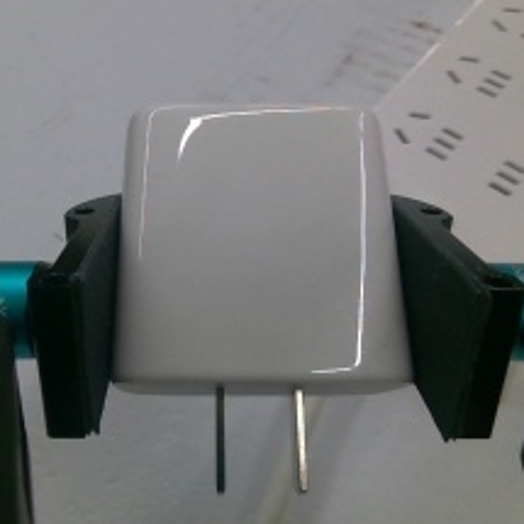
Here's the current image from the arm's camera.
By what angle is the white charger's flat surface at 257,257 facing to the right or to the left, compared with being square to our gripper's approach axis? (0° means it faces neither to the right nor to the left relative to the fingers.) left by 6 degrees
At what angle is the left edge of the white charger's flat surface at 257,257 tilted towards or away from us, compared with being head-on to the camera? 0 degrees
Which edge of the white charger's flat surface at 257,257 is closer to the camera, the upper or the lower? lower
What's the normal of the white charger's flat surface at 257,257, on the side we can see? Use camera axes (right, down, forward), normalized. x=0.01, y=-0.19, z=-0.98
